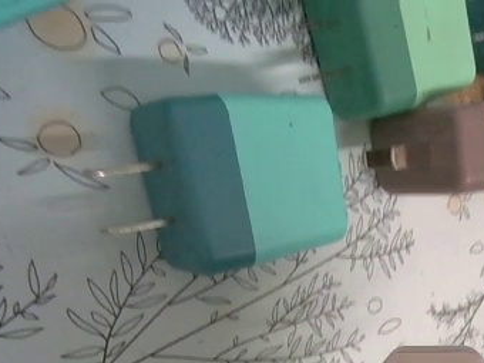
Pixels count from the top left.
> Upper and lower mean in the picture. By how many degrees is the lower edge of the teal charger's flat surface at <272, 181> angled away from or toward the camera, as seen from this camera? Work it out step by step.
Normal (right, down, forward): x=0.49, y=-0.05, z=-0.87
Result: Toward by 3°
